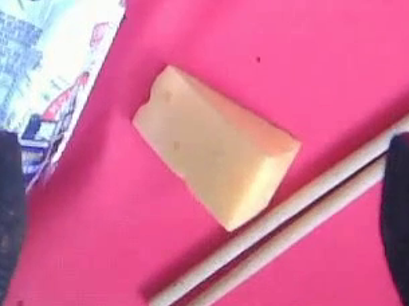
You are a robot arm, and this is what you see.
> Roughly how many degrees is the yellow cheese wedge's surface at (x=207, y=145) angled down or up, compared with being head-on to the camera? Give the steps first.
Normal (right, down, forward): (-0.62, -0.14, -0.77)
Result: Up by 11 degrees
